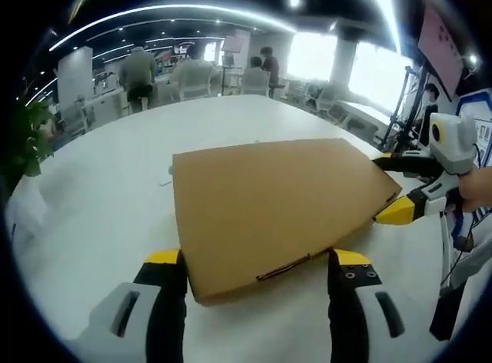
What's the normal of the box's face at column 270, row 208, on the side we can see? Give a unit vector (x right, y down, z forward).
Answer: [0.09, -0.71, -0.70]
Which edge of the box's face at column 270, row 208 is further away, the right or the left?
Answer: Right
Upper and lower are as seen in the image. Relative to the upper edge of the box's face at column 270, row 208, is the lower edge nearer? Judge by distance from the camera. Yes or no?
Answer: Yes
